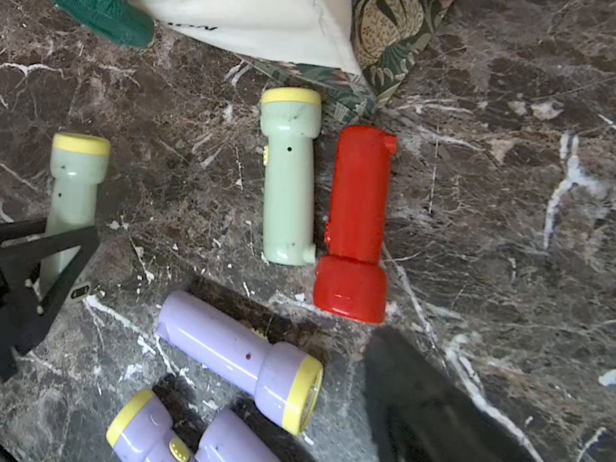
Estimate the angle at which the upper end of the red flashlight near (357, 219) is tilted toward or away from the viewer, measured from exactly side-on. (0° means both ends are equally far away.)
away by 7°

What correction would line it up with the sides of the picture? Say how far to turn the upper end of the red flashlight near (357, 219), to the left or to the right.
turn it left by 6°

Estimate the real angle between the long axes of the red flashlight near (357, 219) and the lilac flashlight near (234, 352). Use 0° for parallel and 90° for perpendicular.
79°

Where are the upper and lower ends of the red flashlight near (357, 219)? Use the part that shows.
(366, 126) and (348, 318)

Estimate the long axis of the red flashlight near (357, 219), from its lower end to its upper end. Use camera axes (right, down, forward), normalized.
[0.17, -0.98, 0.08]

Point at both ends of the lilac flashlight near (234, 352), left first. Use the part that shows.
(163, 305) and (314, 405)

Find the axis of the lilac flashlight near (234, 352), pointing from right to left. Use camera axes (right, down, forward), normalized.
[-0.90, -0.33, 0.28]

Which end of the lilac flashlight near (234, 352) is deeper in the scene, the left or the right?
left

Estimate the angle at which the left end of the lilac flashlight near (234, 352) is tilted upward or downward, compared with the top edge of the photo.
up by 33°

